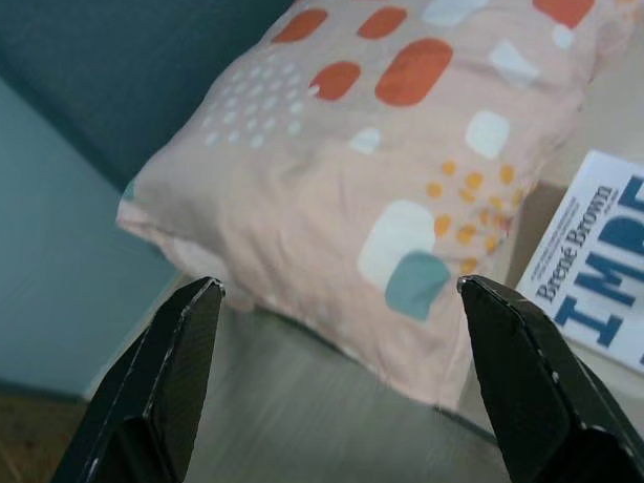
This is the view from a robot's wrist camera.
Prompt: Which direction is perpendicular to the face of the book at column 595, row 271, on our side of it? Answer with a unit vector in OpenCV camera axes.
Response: (-0.48, -0.13, -0.87)

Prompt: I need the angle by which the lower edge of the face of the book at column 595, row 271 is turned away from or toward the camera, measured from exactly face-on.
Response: 4 degrees toward the camera

